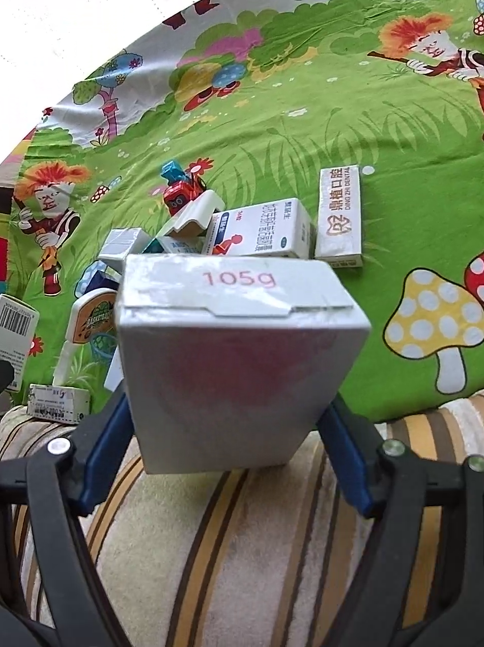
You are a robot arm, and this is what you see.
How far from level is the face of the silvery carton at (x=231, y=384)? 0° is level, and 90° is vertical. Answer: 70 deg
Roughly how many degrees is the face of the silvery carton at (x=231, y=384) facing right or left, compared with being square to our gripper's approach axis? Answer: 7 deg right
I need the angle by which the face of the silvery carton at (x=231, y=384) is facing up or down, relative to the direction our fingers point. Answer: 21 deg down
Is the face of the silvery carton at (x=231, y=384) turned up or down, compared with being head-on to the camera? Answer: down
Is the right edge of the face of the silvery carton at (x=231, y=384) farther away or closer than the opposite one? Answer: farther away
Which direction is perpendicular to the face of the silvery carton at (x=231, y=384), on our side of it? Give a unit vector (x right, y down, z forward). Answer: [0.16, 0.64, -0.76]
